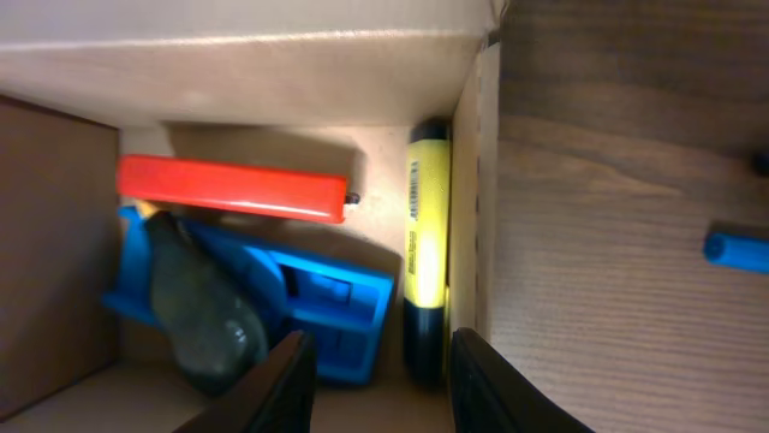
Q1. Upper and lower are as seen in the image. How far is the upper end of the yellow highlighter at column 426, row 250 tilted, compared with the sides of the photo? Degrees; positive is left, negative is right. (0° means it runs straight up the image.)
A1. -2

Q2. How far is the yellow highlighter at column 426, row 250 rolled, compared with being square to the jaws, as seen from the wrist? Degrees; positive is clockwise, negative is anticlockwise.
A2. 2

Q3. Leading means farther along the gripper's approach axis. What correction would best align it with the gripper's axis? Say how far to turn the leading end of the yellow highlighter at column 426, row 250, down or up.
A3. Turn it down by 67 deg

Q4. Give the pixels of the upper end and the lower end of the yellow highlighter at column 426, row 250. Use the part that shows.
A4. column 432, row 121 and column 421, row 385

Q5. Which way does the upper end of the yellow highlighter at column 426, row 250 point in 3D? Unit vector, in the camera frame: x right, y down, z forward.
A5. (0.04, -1.00, -0.03)

